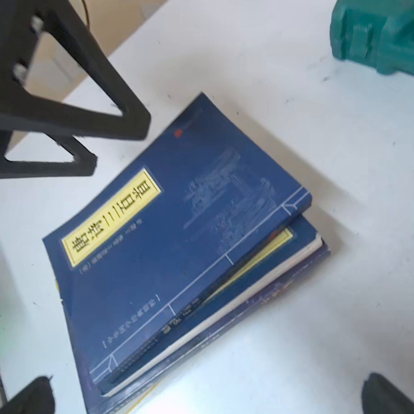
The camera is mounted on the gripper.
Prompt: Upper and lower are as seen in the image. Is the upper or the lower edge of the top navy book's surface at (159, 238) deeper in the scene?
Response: Upper

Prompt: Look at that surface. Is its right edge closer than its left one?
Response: Yep

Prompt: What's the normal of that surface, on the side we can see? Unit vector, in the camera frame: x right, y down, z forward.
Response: (-0.32, -0.45, -0.83)

